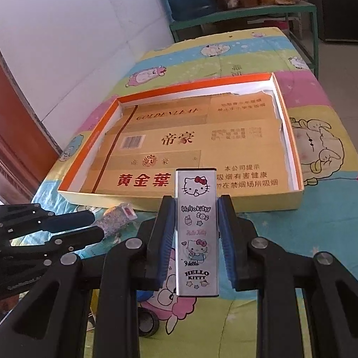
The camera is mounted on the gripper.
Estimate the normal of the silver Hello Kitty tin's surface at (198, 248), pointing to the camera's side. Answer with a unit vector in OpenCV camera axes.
x=-0.11, y=-0.29, z=-0.95

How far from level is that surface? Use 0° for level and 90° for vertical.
25 deg

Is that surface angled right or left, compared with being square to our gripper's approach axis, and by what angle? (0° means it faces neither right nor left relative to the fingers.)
Left by 3 deg

